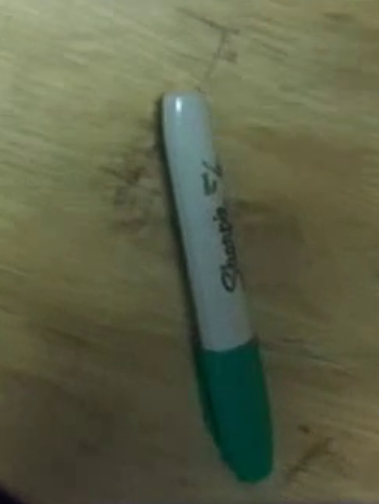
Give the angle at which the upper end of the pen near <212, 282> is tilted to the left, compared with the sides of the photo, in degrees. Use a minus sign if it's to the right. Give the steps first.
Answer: Ends: upper <179, 92>; lower <247, 482>
Result: 10
